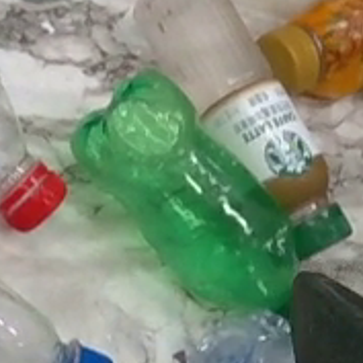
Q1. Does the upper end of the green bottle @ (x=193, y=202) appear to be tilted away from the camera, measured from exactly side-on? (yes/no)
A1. No.

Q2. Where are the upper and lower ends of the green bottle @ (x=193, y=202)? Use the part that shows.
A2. (x=103, y=99) and (x=286, y=308)

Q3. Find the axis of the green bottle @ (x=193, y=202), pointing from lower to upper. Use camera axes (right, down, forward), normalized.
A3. (-0.63, -0.73, -0.27)

